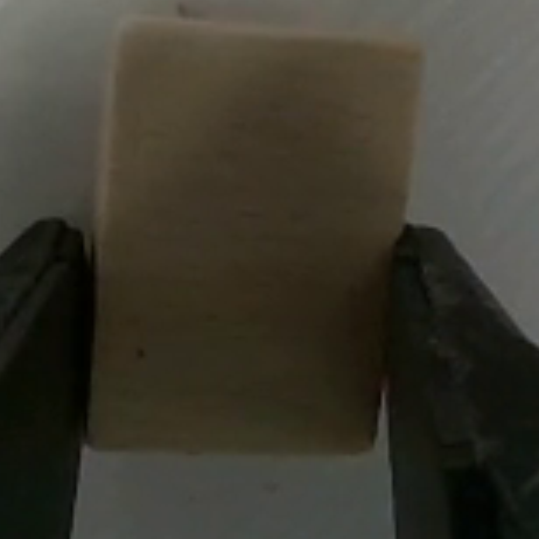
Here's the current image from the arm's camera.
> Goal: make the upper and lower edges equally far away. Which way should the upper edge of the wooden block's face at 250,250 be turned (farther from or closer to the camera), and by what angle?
Turn it farther from the camera by 18 degrees
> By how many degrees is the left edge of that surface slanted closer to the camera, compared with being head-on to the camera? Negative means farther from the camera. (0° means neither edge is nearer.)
5
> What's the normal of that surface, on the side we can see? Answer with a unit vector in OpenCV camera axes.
x=0.09, y=0.32, z=-0.94
